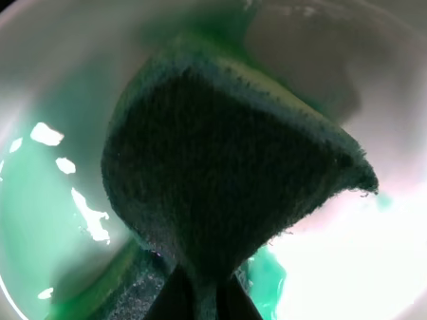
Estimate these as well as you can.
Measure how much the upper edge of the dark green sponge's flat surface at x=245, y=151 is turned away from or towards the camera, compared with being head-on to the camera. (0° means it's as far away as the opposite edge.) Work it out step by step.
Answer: Normal (right, down, forward): (0.21, 0.05, -0.98)
Result: 2 degrees towards the camera
